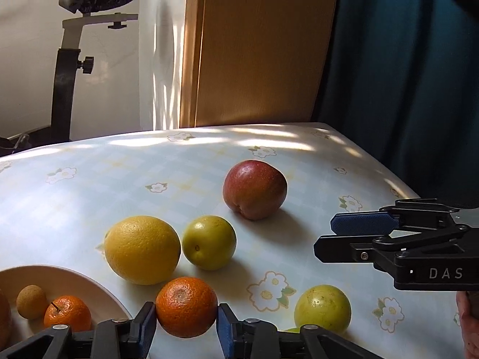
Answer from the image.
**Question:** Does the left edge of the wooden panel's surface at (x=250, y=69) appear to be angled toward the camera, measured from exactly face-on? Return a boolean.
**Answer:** True

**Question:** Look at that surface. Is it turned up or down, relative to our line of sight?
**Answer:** Down

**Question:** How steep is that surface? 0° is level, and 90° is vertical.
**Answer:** 89 degrees

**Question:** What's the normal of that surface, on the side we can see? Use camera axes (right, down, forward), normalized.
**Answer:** x=0.44, y=0.56, z=-0.70

